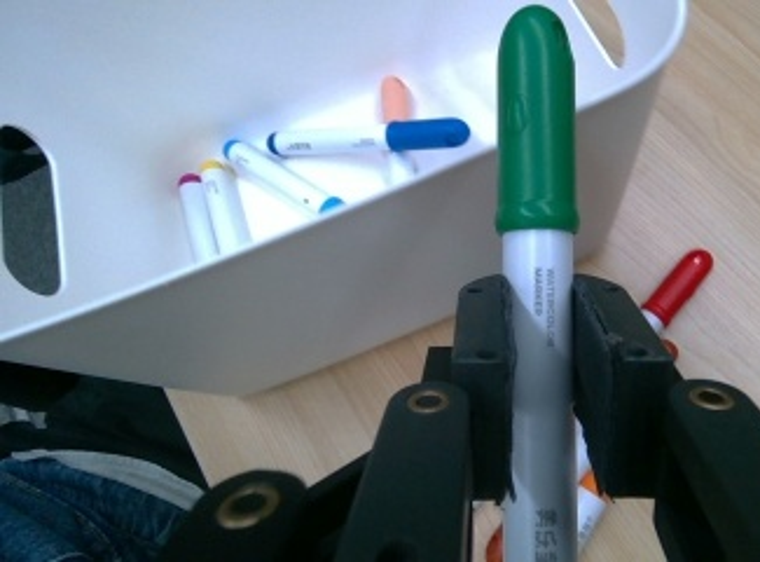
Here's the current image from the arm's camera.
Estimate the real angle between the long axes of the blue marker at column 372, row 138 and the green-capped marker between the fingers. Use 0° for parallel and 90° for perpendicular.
85 deg
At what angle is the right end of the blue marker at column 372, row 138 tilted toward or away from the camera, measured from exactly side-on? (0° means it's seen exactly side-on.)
toward by 37 deg
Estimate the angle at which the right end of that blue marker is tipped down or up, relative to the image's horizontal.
up by 4 deg
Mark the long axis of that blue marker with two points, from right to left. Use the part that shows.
column 469, row 131 and column 267, row 145
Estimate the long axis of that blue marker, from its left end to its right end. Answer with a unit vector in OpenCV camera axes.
x=0.81, y=0.05, z=-0.58
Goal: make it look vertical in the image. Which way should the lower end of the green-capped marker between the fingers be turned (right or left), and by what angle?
turn it left by 1 deg
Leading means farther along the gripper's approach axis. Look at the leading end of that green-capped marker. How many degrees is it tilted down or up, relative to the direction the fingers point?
up by 68 deg
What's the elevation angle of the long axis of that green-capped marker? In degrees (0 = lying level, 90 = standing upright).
16 deg
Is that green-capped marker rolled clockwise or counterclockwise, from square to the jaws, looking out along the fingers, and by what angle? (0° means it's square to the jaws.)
counterclockwise by 1 deg
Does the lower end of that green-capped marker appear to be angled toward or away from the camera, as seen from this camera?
toward
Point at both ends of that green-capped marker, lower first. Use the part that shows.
column 540, row 231 and column 537, row 7
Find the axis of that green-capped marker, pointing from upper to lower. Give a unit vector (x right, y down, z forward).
x=-0.01, y=1.00, z=-0.07
